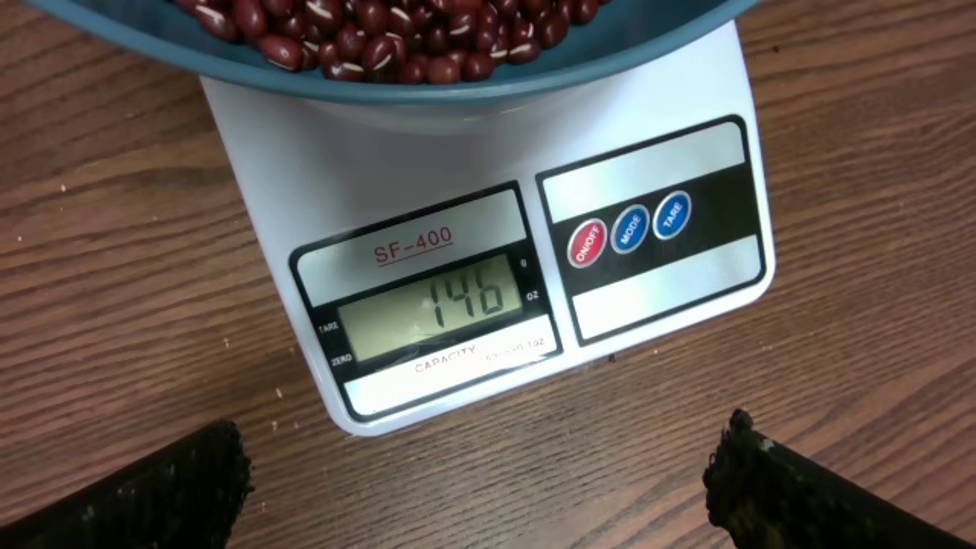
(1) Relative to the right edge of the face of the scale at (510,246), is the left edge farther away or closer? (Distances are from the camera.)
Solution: closer
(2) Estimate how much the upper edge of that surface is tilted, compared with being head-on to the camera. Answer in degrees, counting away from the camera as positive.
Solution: -8
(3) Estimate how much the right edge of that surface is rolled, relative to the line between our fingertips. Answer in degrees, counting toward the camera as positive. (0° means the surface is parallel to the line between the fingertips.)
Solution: -10
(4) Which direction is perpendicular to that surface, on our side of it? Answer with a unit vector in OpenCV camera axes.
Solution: [0.17, 0.19, -0.97]
